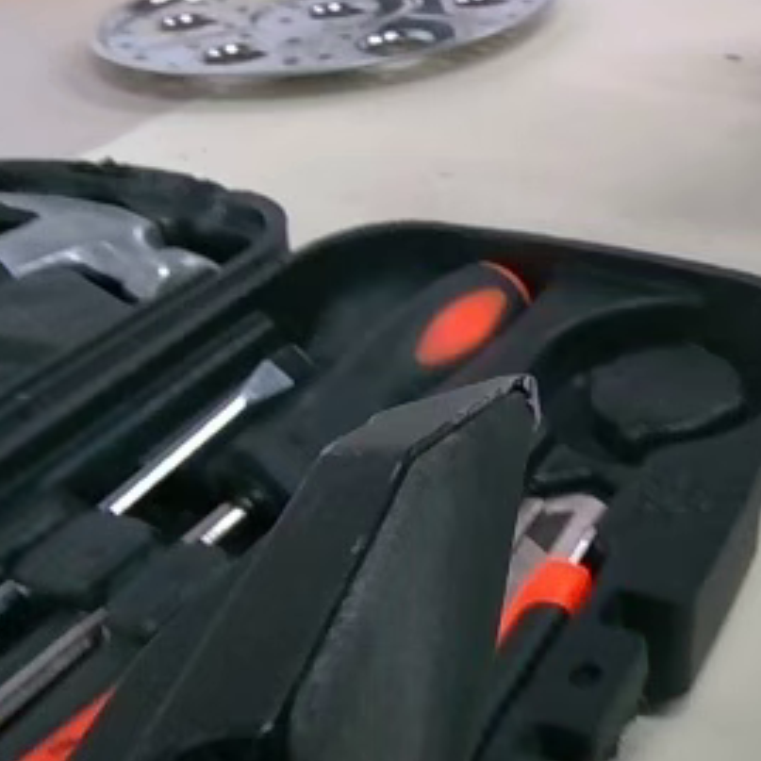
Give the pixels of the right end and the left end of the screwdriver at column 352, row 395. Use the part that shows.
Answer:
column 513, row 273 and column 174, row 530
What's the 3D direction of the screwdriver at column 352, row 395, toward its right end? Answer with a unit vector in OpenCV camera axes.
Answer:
x=0.64, y=-0.52, z=0.56
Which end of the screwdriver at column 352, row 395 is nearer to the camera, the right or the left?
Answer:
Left
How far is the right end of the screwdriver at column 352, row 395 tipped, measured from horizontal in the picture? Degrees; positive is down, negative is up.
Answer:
-37
